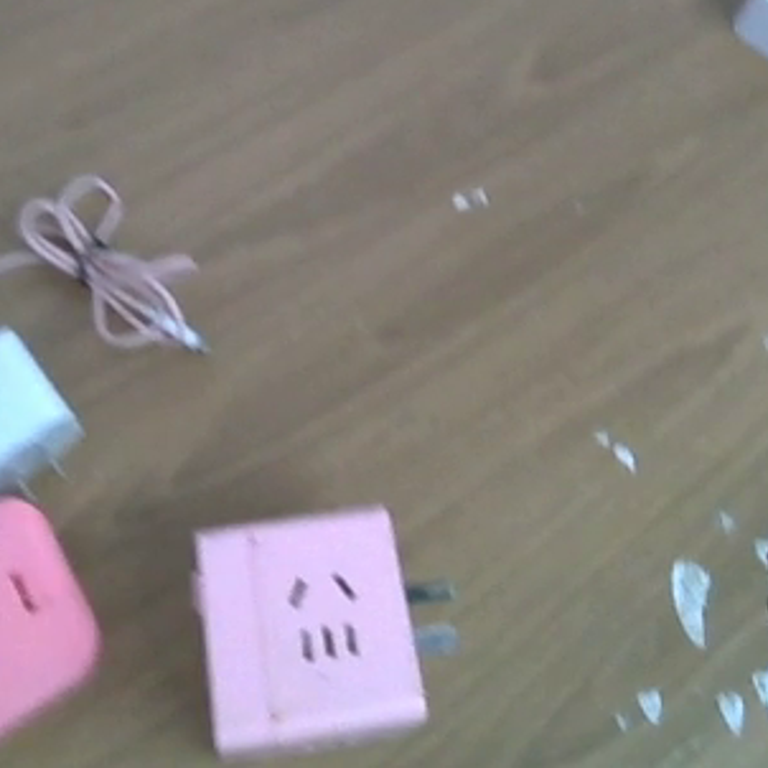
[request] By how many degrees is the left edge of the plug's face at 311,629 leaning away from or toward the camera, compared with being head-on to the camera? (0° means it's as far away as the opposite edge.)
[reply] Toward the camera by 3°.
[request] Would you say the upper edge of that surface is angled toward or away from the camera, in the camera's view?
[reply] Away from the camera.
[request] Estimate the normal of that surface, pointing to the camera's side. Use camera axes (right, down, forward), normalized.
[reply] [0.12, -0.37, -0.92]
